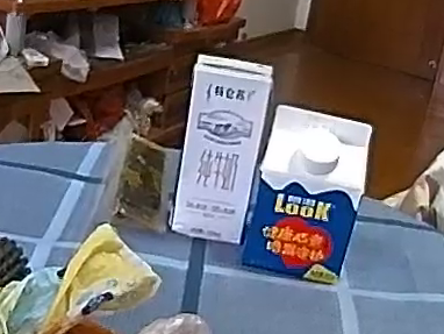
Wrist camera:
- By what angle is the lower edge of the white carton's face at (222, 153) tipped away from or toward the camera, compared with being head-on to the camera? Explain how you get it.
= Normal (right, down, forward): [-0.08, 0.38, -0.92]
Result: away by 21°
